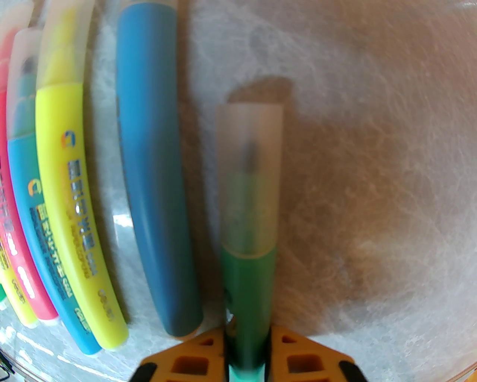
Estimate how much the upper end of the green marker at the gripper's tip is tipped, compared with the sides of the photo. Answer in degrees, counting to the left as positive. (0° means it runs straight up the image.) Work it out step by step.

Ends: upper (249, 103); lower (245, 380)
Result: -1

